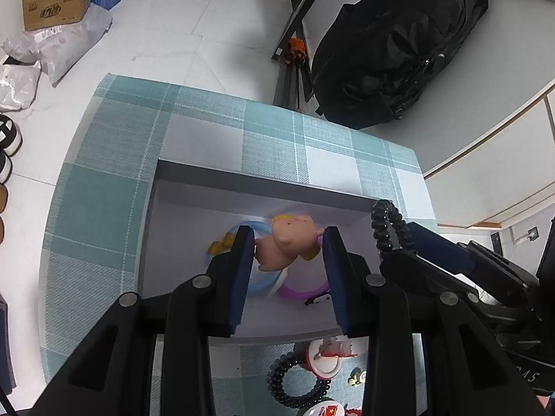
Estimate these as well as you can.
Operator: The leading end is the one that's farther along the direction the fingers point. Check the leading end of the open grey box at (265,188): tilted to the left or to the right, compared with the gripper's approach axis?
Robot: Right
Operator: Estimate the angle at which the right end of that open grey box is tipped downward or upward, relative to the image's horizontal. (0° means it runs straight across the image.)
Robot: 10 deg down
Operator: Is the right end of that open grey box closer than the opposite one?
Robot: No
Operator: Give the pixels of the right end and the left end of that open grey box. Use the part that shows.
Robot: (374,206) and (156,168)
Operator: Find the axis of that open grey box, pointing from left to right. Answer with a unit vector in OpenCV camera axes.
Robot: x=0.91, y=0.13, z=0.39
